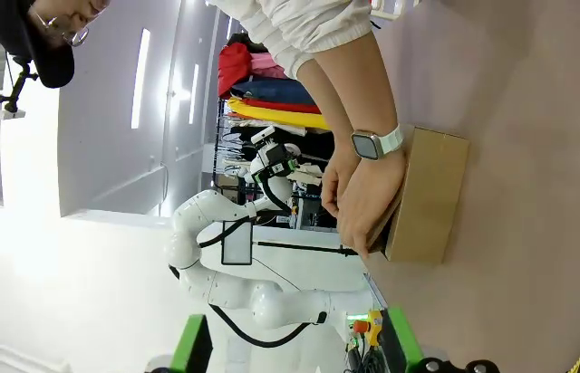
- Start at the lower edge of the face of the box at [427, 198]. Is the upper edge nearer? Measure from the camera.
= yes
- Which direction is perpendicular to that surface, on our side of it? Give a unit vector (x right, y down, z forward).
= (0.07, 0.16, -0.99)
